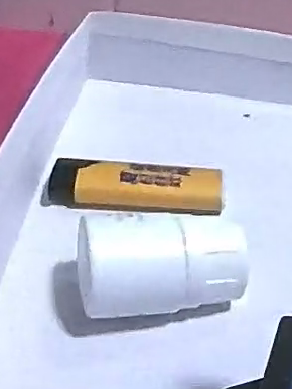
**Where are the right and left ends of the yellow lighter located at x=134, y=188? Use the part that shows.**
x=223, y=196 and x=45, y=180

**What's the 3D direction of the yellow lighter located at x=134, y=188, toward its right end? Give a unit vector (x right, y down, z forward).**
[1.00, 0.09, -0.04]

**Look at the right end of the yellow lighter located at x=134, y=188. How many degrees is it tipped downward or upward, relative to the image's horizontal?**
down by 5°

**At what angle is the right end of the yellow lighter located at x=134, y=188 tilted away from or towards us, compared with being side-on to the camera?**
towards by 4°

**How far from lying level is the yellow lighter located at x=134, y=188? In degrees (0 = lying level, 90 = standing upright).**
1°

